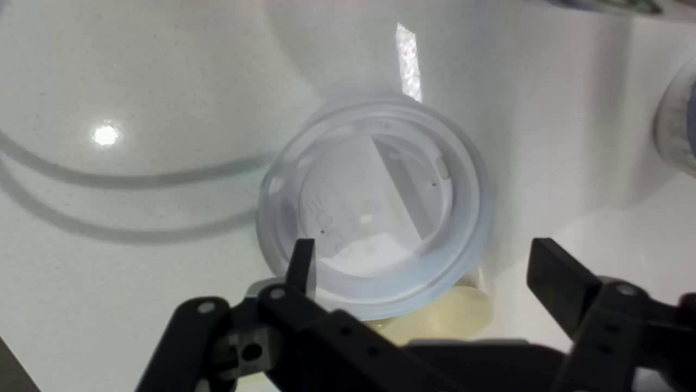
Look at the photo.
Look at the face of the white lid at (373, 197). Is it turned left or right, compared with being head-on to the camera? right
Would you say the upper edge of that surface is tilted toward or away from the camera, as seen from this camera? toward
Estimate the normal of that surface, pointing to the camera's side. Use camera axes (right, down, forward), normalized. x=0.13, y=0.37, z=-0.92
